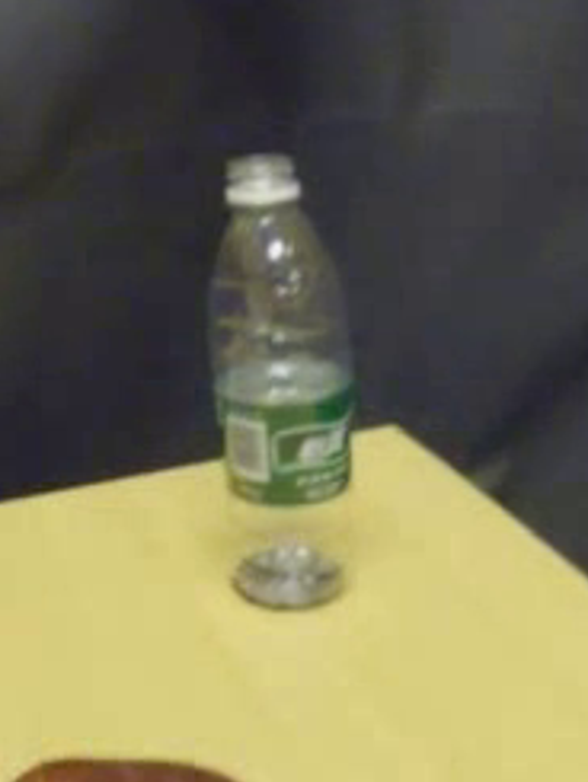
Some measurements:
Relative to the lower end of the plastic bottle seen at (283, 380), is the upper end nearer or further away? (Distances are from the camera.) Nearer.
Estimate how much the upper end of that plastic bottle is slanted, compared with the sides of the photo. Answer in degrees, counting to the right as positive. -3
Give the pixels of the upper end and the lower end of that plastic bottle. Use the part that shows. (260, 154) and (287, 608)
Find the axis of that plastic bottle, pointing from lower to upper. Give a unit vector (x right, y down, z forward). [-0.03, -0.98, -0.22]
